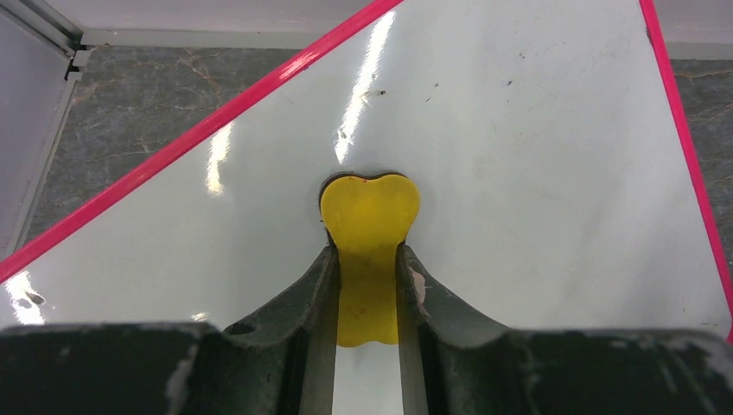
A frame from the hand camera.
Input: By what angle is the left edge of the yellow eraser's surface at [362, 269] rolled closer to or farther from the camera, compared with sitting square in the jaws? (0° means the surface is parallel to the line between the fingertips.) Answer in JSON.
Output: {"direction": "closer", "degrees": 4}
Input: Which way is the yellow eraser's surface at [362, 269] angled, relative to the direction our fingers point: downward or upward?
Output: Up.
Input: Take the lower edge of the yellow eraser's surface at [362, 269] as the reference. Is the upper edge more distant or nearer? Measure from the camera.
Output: Nearer.
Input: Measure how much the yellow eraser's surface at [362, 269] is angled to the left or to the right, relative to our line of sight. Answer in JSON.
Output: {"direction": "right", "degrees": 3}
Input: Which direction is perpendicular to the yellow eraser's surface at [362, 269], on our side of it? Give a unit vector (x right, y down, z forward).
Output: [0.05, 0.19, -0.98]
